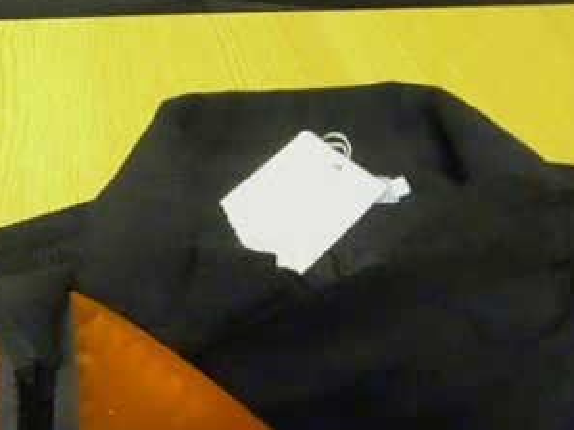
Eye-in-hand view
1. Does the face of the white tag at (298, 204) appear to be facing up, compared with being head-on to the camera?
Yep
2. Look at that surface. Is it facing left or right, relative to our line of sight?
Right
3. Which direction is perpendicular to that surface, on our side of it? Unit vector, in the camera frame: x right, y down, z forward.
(0.22, -0.50, -0.83)
